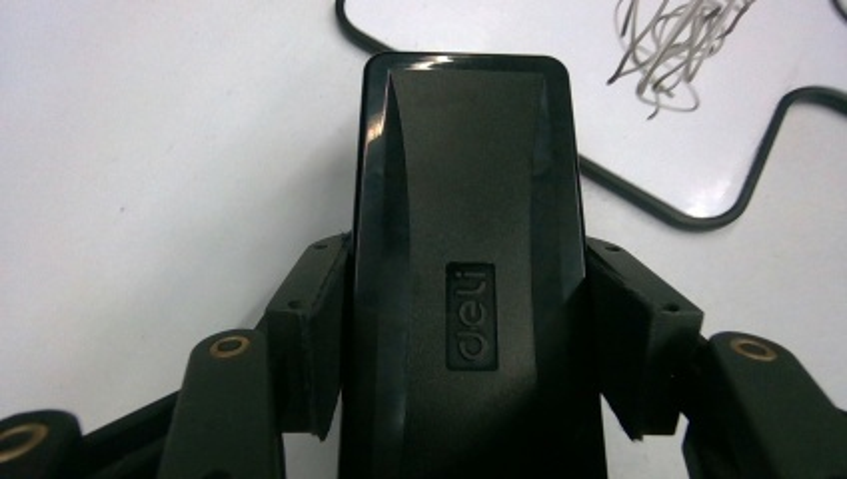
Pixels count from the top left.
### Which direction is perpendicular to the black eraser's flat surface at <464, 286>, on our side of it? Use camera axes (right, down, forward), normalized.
(0.05, -0.26, -0.96)

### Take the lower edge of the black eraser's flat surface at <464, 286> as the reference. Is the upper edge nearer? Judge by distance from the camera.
no

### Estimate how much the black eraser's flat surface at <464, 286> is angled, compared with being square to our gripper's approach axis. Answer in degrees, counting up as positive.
33

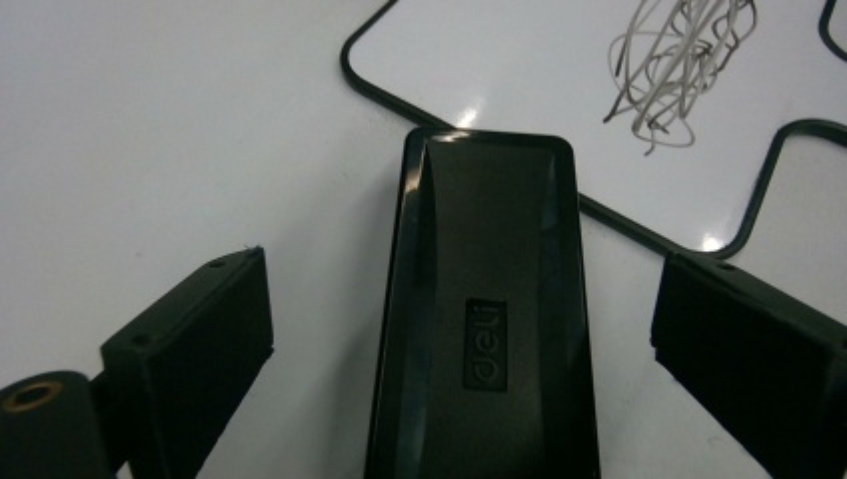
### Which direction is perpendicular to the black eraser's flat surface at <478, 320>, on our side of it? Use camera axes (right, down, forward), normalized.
(0.02, -0.42, -0.91)

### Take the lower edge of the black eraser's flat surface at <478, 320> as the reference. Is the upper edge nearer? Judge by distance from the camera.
no

